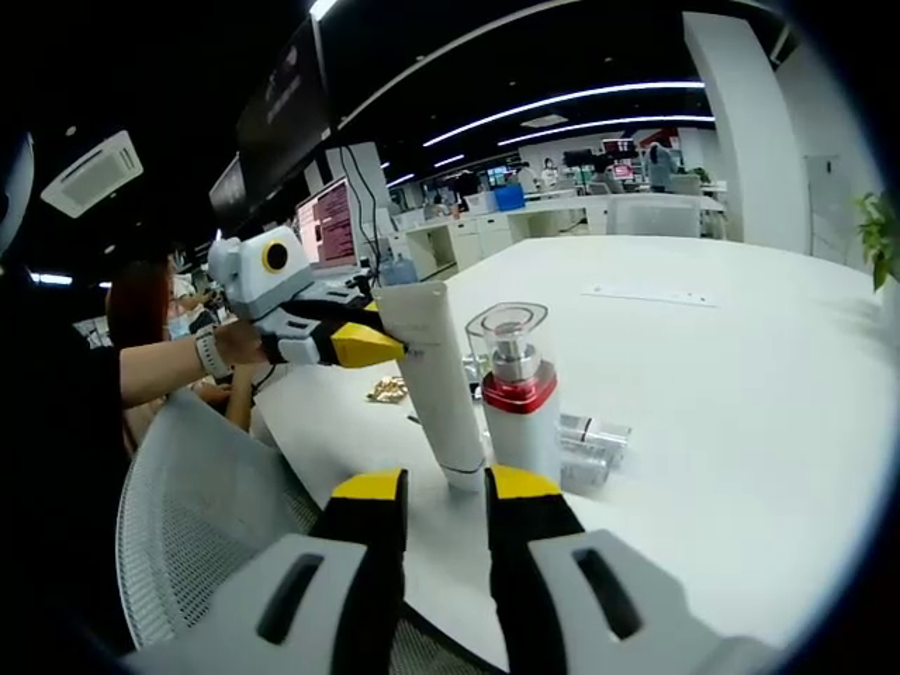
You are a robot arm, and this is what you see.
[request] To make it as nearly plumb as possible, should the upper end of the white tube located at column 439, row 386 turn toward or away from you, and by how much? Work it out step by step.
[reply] Ends: upper column 406, row 280; lower column 473, row 491
Axis, lower to upper (right, down, forward): (-0.25, -0.90, -0.35)
Up: (-0.26, -0.87, -0.43)
Result: turn it toward me by 5°
